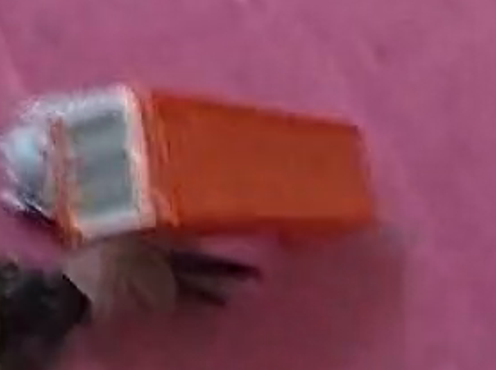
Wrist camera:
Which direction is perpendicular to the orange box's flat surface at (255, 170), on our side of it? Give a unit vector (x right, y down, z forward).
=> [0.85, -0.22, -0.48]
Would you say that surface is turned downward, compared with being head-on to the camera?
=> nope
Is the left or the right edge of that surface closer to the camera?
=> the left edge
